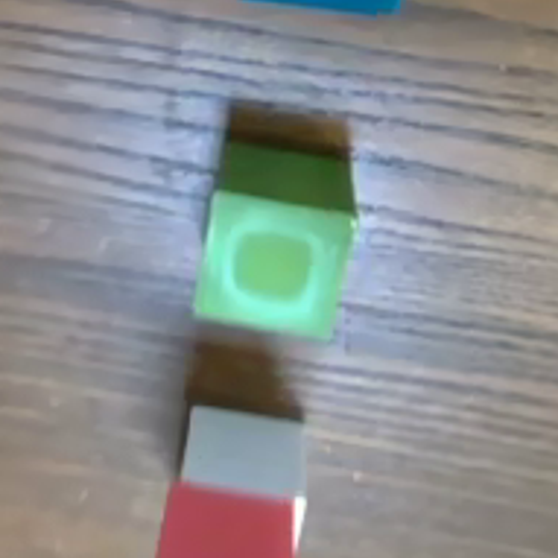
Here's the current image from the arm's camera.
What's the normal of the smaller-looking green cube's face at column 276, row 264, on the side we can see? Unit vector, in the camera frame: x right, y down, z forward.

[-0.06, 0.45, -0.89]

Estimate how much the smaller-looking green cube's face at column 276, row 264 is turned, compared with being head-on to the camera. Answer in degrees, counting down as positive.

26

